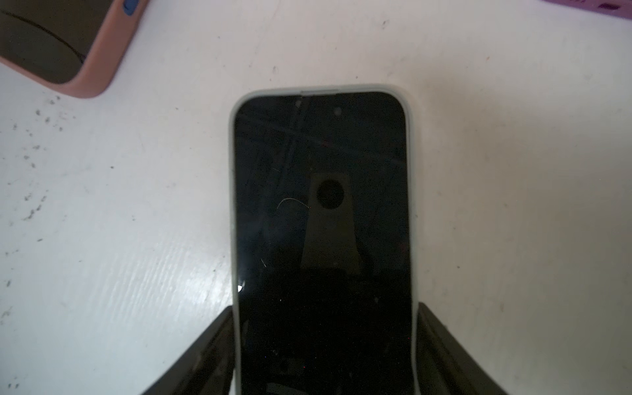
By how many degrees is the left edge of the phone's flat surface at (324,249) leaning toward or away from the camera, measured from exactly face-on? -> 2° away.
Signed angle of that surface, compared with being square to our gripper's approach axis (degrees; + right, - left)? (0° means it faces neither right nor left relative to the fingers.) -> -3
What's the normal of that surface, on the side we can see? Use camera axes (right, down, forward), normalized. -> x=-0.06, y=-0.01, z=-1.00
